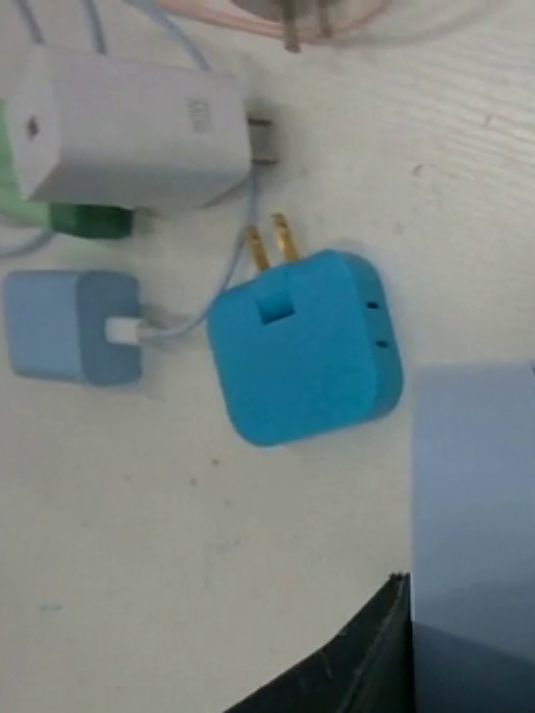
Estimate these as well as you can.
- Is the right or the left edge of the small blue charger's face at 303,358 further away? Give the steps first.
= Normal (right, down, forward): x=-0.66, y=0.03, z=-0.75
Result: left
